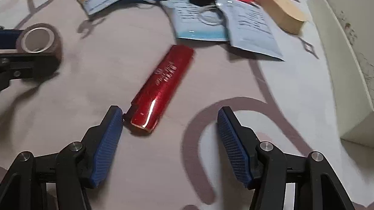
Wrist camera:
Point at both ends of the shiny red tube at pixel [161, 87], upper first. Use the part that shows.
[186, 45] and [135, 129]
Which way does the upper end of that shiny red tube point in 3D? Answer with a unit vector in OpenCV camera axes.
(0.38, -0.80, 0.47)
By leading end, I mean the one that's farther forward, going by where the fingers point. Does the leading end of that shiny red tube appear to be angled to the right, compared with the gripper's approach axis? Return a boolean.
true
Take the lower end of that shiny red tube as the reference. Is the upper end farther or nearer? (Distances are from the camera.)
farther
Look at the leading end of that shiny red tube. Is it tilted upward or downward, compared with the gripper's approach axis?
up
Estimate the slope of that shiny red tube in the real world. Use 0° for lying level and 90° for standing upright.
3°
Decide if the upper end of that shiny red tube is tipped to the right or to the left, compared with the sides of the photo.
right
